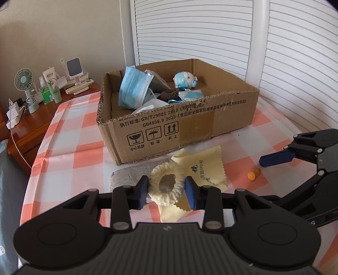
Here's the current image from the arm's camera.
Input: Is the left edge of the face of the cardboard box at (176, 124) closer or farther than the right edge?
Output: Closer.
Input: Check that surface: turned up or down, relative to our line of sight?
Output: Down.
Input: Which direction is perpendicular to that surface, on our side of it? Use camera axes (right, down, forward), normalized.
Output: (0.35, 0.61, -0.71)
